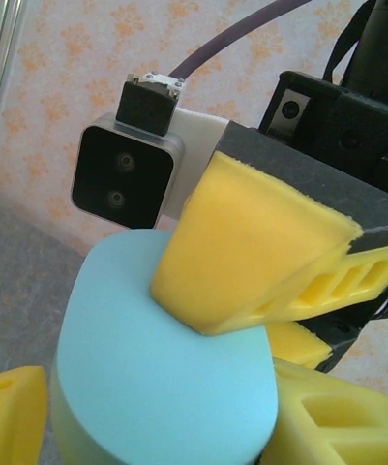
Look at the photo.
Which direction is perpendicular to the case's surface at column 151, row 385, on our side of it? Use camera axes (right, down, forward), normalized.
(0.24, -0.73, -0.64)
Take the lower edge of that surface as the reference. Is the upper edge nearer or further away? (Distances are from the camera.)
Further away.
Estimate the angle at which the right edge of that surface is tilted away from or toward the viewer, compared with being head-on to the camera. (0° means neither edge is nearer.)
11 degrees away from the viewer.
